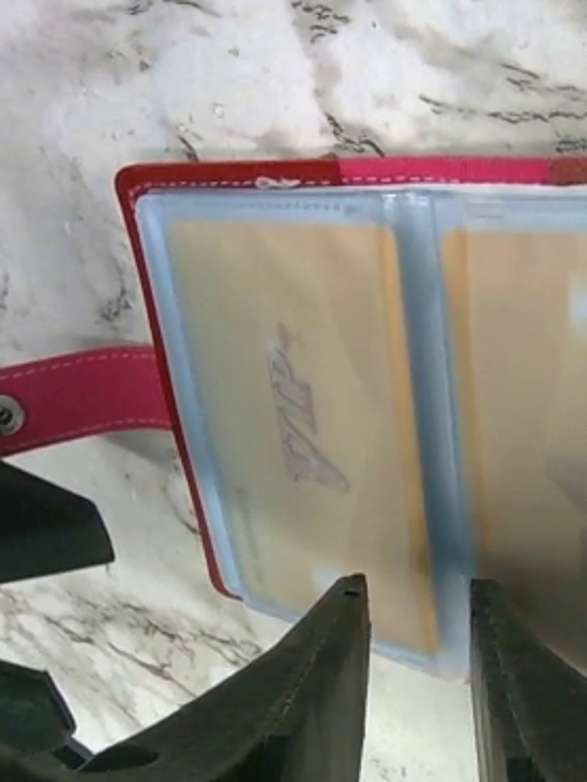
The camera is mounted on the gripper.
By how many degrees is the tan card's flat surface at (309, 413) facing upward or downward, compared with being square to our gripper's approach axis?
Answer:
21 deg upward
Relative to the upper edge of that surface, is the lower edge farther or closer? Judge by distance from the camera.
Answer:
Farther
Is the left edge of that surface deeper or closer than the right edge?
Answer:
Deeper
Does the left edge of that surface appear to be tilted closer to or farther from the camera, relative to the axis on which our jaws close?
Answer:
Farther from the camera
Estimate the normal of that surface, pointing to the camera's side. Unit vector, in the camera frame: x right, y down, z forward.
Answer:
(-0.67, 0.33, -0.67)
